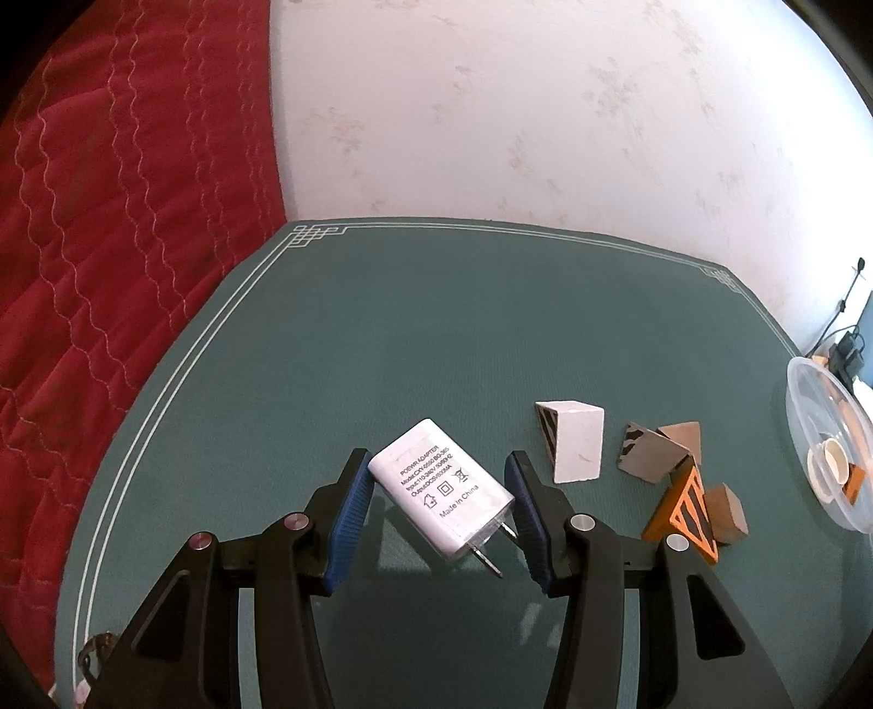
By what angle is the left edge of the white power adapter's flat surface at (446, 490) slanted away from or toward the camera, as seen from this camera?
Toward by 1°.
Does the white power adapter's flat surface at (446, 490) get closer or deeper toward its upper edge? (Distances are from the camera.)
Deeper.
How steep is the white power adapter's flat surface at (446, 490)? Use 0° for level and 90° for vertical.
3°.
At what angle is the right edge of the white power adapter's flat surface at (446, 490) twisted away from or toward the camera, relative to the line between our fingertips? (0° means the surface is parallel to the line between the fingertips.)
Toward by 1°.
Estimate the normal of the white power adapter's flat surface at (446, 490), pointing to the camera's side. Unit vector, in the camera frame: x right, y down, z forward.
[0.00, -0.71, -0.71]
